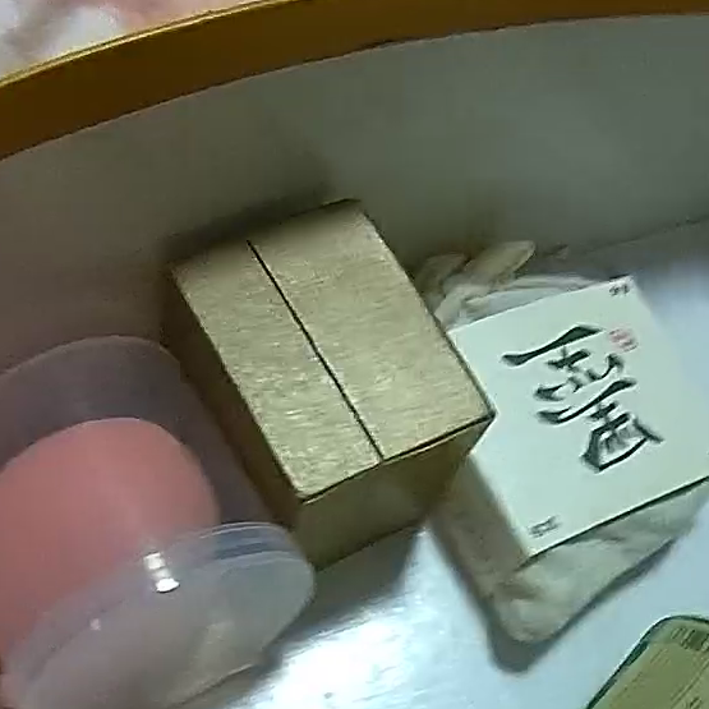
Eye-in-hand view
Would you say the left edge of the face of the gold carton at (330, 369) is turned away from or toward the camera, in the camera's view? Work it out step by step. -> Normal (right, down, forward): (0.21, -0.49, -0.85)
Result: toward the camera
